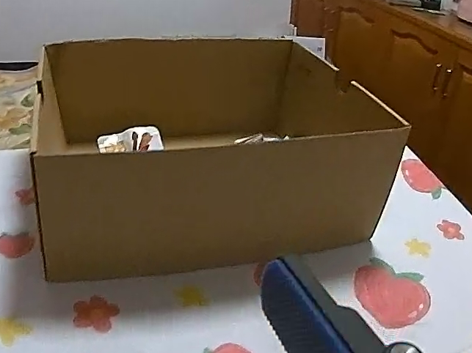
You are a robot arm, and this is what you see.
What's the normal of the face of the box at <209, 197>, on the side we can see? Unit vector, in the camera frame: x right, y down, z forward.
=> [0.34, 0.59, -0.73]
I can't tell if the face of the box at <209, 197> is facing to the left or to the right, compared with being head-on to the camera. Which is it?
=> right
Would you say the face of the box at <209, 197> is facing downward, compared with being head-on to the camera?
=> yes
